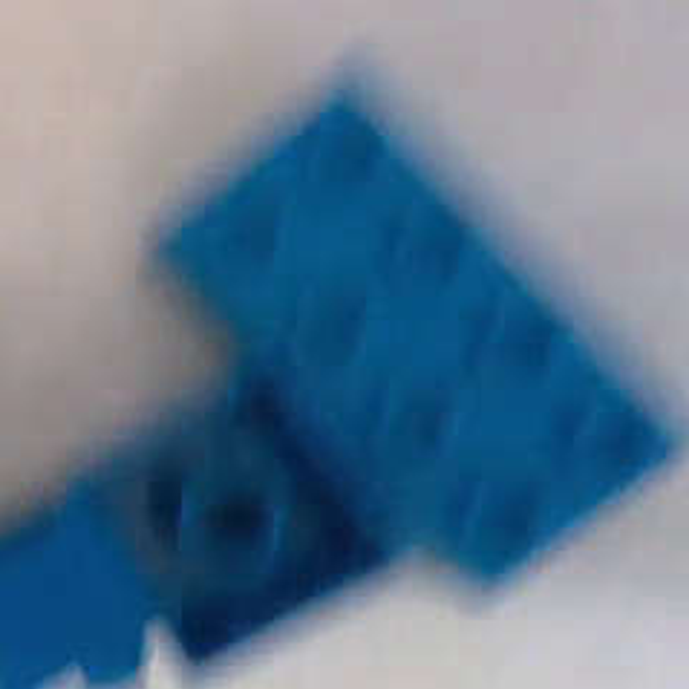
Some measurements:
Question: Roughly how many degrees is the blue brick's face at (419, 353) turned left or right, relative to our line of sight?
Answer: 20 deg right

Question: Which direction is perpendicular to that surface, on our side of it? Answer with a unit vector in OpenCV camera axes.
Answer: (0.30, -0.08, -0.95)

